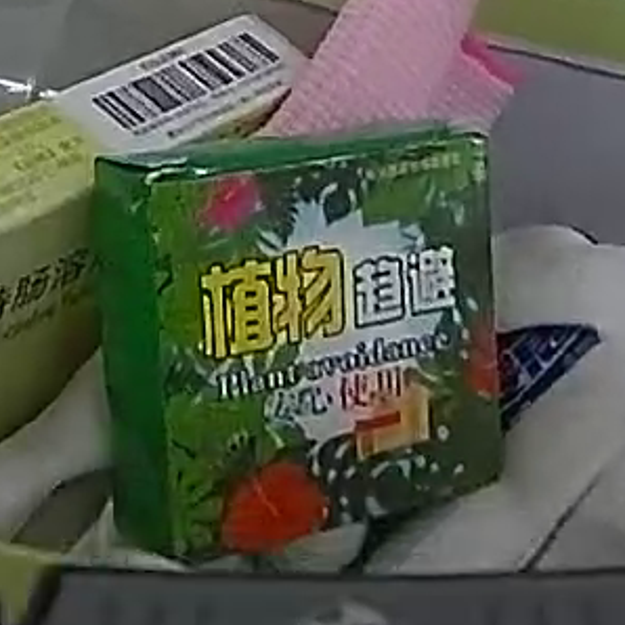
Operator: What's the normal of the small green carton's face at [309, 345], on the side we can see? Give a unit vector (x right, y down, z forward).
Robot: [0.50, 0.19, -0.84]
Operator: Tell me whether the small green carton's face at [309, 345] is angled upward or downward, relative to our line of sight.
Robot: Down.
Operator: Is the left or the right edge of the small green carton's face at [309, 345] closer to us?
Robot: Left.
